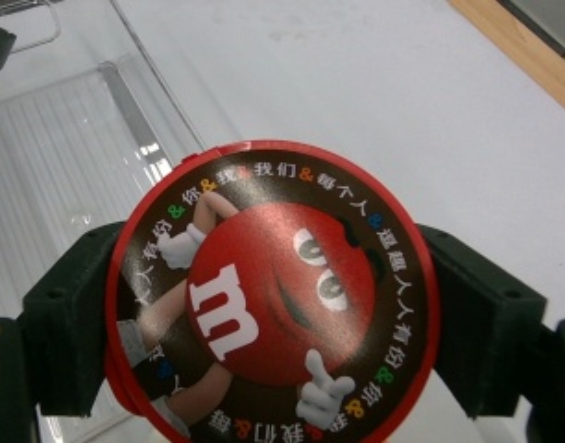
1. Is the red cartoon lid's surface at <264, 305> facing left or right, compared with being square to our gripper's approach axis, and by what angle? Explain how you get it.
Normal (right, down, forward): (0.10, -0.15, -0.98)
Fingers: (-0.13, -0.30, 0.95)
Result: 3° left.
